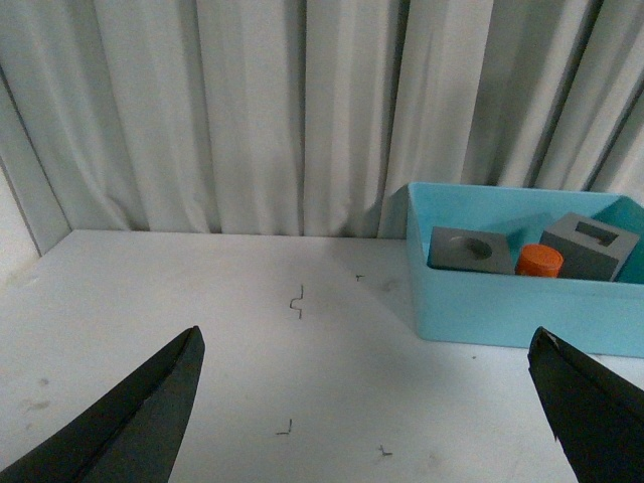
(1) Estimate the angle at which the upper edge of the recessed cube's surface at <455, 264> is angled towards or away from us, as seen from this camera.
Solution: 52 deg away from us
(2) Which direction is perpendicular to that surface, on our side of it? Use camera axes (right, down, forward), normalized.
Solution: (-0.05, -0.82, -0.58)
